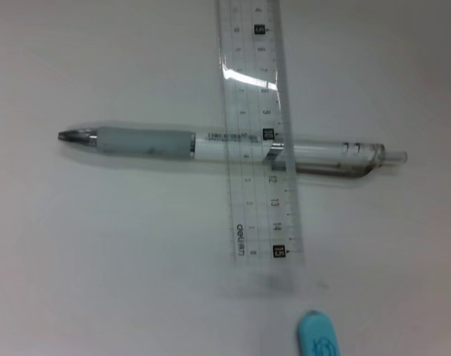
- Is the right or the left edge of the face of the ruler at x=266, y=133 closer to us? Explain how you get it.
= Normal (right, down, forward): [0.12, -0.27, -0.96]
Result: Left.
